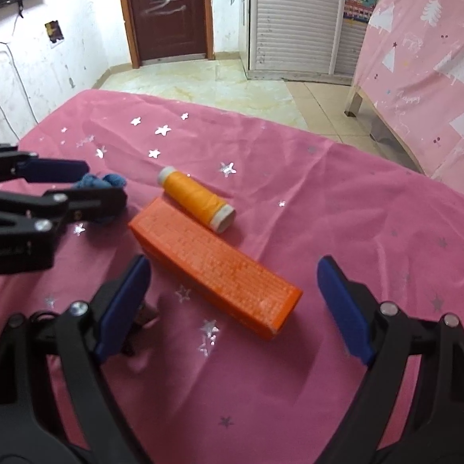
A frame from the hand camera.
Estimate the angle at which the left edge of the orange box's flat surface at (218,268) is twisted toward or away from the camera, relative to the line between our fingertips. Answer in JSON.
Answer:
{"direction": "away", "degrees": 1}
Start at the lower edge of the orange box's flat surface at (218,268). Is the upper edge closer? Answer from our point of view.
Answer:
no
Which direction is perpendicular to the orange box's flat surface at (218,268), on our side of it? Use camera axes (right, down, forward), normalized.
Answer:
x=-0.01, y=-0.51, z=-0.86
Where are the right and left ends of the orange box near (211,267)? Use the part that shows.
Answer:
(286,319) and (139,210)
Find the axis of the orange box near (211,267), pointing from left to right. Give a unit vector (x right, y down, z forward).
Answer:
x=0.79, y=0.52, z=-0.32
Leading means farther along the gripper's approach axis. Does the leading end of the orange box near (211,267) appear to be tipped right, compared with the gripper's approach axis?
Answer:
no
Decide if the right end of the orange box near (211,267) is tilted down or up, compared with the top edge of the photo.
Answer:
down
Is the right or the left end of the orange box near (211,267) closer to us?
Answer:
the right end
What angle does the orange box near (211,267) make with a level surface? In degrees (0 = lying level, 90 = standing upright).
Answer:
0°
